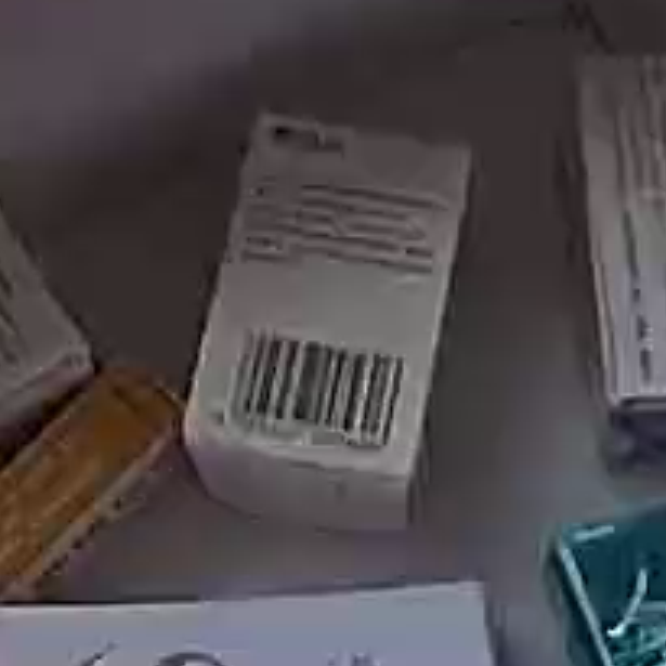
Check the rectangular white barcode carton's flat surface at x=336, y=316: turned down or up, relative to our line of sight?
Up
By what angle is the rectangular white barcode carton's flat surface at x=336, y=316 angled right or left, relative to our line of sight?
Left by 4°
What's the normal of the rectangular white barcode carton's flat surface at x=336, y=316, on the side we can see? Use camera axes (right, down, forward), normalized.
(-0.06, -0.34, -0.94)
